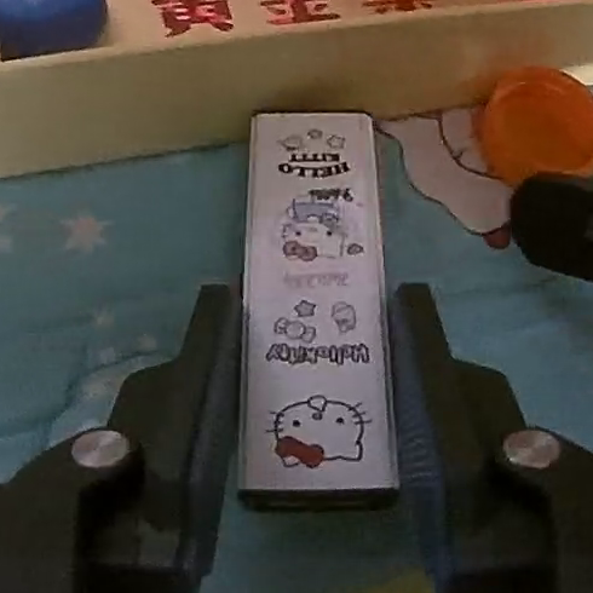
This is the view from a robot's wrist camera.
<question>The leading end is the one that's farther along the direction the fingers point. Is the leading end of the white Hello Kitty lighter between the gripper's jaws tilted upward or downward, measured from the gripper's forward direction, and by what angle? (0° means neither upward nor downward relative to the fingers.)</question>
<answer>34° up</answer>
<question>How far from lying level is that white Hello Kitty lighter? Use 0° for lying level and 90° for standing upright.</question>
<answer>0°</answer>
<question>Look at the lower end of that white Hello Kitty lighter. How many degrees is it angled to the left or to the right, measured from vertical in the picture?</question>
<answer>0°</answer>
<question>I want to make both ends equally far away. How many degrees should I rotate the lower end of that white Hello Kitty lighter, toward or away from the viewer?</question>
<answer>turn it 28° away from the viewer</answer>
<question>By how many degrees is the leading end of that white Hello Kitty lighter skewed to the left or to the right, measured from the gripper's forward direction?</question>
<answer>0°</answer>
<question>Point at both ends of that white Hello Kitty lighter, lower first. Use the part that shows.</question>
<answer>[316, 503] and [313, 112]</answer>
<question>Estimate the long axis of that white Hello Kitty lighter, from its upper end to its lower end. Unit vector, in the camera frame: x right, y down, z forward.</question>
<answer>[-0.01, 0.89, -0.45]</answer>
